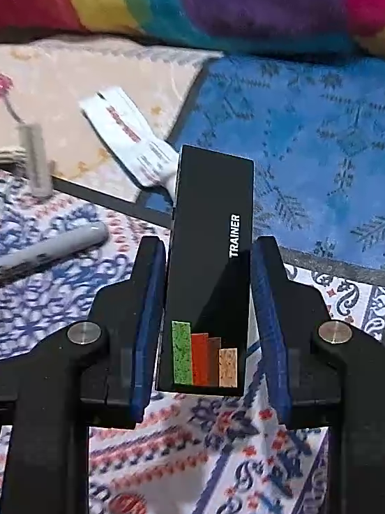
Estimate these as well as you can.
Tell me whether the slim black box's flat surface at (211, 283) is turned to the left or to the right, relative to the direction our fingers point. to the right
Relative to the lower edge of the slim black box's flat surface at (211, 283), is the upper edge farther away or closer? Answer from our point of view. farther away
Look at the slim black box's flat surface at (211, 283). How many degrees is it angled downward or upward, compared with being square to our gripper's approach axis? 45 deg upward
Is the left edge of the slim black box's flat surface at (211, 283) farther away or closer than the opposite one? closer
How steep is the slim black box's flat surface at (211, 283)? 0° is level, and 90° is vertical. 20 deg
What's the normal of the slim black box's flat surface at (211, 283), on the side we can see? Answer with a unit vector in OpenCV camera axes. [0.12, -0.26, -0.96]
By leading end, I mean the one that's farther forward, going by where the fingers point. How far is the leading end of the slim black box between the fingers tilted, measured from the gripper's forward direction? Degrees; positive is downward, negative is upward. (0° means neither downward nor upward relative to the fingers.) -45
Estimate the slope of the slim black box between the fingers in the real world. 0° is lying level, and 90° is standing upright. 3 deg
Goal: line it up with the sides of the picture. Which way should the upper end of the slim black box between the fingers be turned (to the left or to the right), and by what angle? turn it 3 deg to the left
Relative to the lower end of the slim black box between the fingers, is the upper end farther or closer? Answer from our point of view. farther
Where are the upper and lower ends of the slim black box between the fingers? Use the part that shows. (216, 147) and (203, 394)
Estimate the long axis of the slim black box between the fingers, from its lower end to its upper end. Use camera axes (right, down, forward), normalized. [0.07, -0.96, 0.27]
